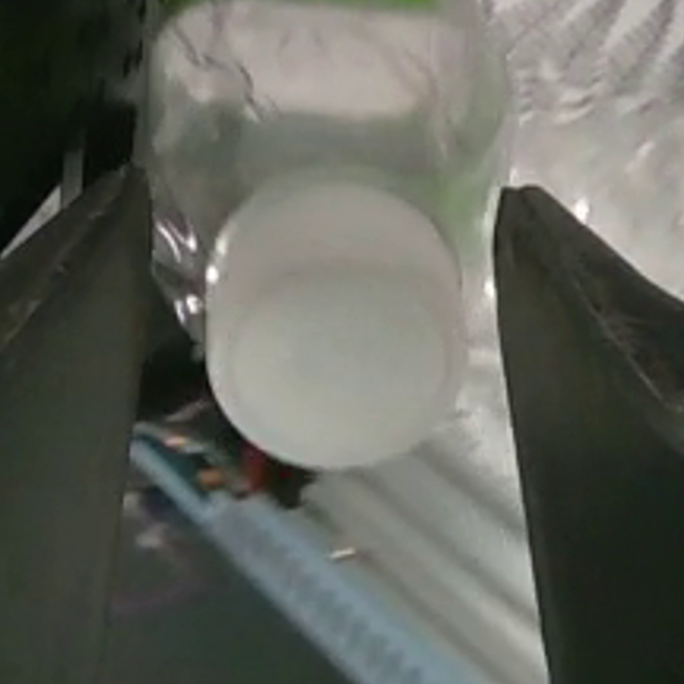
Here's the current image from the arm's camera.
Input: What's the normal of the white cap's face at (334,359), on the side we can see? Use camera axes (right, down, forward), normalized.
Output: x=0.02, y=0.49, z=-0.87
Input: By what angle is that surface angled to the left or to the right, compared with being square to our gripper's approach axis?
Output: right by 2°
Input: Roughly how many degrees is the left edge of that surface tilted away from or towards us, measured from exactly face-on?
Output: towards by 1°
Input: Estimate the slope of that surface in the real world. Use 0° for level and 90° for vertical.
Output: 48°
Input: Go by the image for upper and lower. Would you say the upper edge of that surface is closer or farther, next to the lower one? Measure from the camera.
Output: closer
